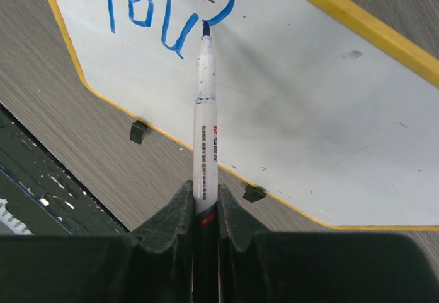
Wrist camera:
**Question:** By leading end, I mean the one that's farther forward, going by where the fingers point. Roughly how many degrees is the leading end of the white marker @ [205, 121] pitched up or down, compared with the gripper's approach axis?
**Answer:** 38 degrees up

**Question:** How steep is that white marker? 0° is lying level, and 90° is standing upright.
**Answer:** 22 degrees

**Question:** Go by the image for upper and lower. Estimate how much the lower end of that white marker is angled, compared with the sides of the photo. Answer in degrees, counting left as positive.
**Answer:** 0

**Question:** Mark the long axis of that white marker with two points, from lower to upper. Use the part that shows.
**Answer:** [205, 213] and [206, 22]

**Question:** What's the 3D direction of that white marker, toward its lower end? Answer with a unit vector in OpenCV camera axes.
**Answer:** [0.00, 1.00, -0.05]

